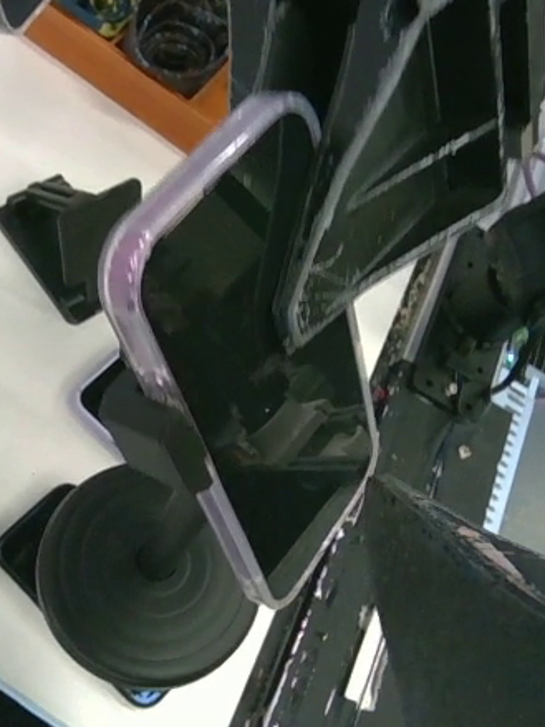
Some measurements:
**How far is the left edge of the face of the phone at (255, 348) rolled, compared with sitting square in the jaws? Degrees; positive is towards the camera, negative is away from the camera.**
45

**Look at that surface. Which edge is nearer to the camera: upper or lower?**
the upper edge

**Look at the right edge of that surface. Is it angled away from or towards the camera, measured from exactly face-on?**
away from the camera

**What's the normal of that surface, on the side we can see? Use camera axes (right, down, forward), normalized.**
(0.81, 0.24, -0.54)

